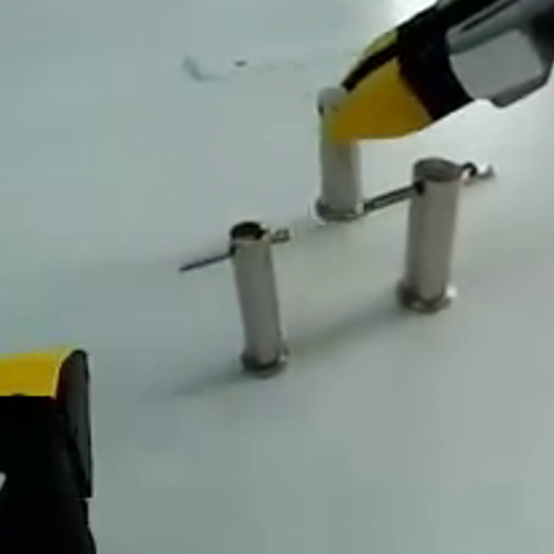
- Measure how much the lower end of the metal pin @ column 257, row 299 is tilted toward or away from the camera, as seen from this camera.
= 44° away
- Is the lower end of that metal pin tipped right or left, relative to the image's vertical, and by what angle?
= 7° right
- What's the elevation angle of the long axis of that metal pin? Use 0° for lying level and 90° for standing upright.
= 89°
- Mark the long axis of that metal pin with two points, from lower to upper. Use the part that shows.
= column 268, row 375 and column 249, row 222
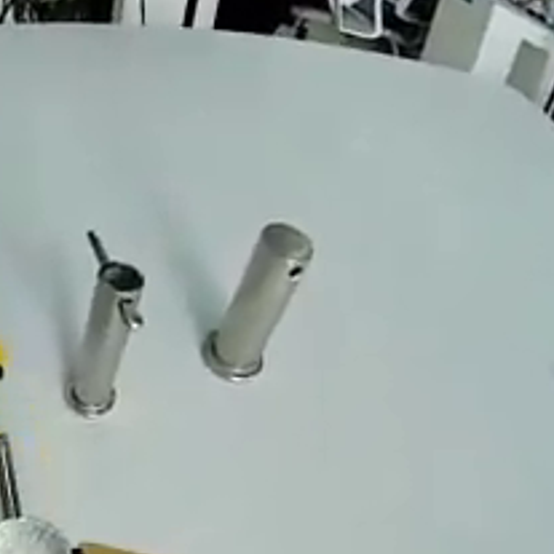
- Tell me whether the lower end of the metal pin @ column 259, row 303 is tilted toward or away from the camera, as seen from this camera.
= away
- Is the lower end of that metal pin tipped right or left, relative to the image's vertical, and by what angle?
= 27° left
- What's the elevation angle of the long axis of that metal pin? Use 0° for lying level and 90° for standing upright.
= 90°
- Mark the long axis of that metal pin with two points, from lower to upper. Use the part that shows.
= column 220, row 377 and column 295, row 228
